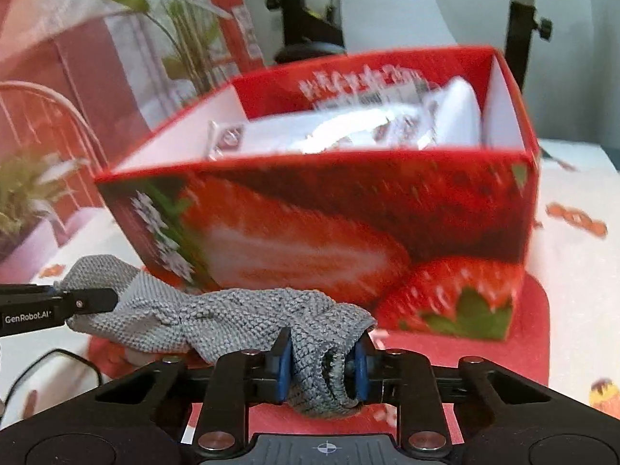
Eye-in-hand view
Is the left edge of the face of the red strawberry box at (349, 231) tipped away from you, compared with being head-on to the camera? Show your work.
Normal (right, down, forward): [-0.38, 0.64, -0.67]
Result: Yep.
